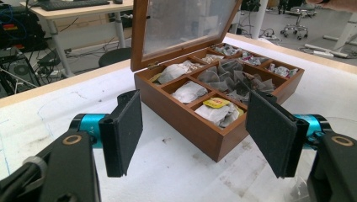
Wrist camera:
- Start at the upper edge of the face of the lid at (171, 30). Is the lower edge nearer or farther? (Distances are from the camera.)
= Farther
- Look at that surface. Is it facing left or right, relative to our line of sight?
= Right
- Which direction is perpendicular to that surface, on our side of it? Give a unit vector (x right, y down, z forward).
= [0.65, 0.64, -0.40]
